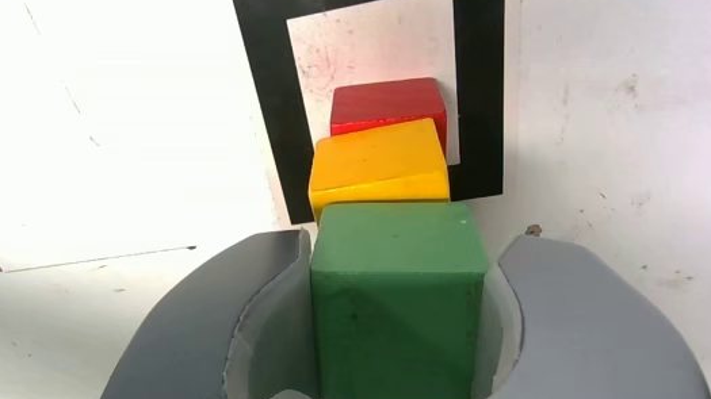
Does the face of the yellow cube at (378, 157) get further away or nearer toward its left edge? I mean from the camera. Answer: further away
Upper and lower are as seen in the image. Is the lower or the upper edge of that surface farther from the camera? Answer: the upper edge
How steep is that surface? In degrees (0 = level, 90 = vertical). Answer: 89°
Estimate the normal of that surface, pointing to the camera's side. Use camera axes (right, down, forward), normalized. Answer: x=-0.14, y=-0.88, z=-0.45
